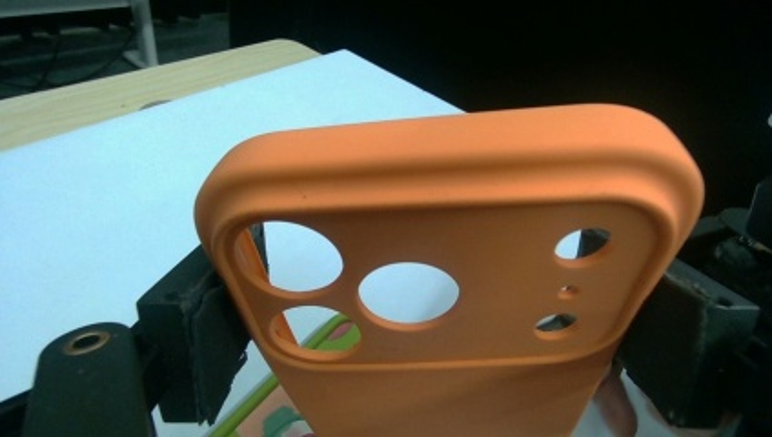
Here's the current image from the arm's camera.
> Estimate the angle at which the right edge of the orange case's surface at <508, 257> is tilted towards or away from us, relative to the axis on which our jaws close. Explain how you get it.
Normal (right, down, forward): (-0.04, 0.64, -0.76)
Line between the fingertips: (1.00, 0.00, 0.00)
Result: 2 degrees towards
